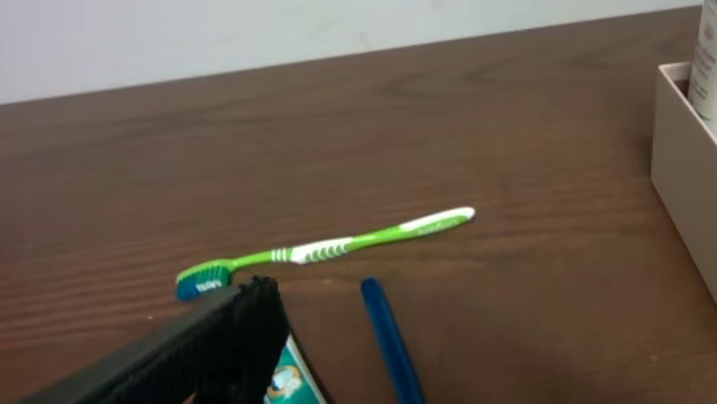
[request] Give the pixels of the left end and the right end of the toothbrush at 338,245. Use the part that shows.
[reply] 174,279 and 474,216
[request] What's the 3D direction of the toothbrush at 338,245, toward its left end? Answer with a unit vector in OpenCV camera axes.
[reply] x=-0.97, y=0.18, z=0.14
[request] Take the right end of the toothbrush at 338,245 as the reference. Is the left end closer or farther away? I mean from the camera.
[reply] farther away
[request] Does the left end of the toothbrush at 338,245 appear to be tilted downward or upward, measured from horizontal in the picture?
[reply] down
